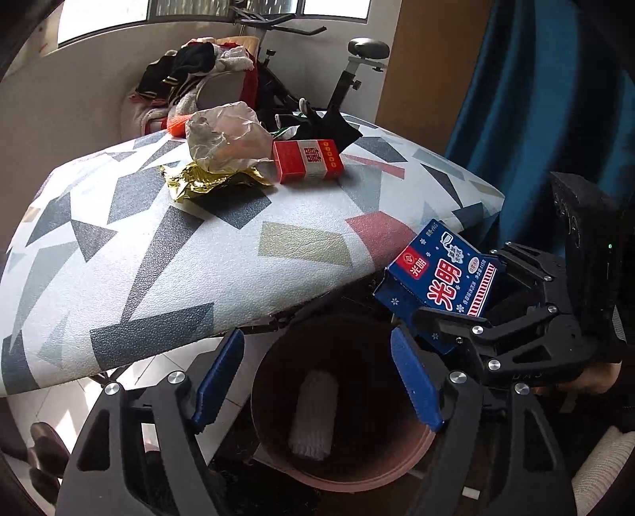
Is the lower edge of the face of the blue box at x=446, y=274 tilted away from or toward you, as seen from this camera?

toward me

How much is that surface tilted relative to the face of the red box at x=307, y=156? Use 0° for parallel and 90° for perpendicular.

23 degrees

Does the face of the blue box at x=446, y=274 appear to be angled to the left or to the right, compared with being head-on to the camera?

to the right

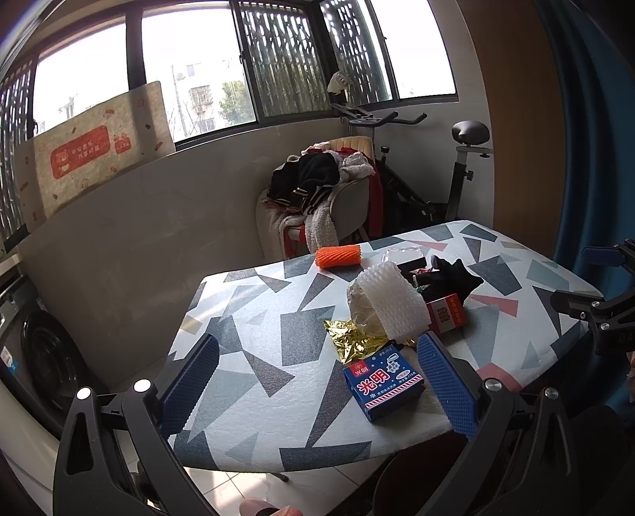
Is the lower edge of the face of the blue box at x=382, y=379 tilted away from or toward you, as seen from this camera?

toward me

